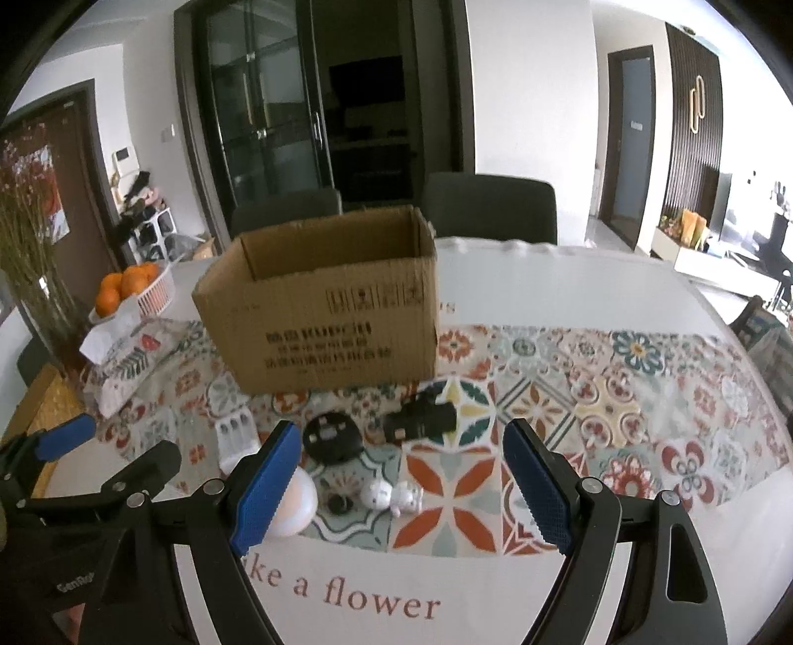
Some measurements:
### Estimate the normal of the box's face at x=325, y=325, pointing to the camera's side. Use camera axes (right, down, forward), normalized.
[0.06, 0.63, -0.77]

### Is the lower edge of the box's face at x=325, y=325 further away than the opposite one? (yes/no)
Yes.

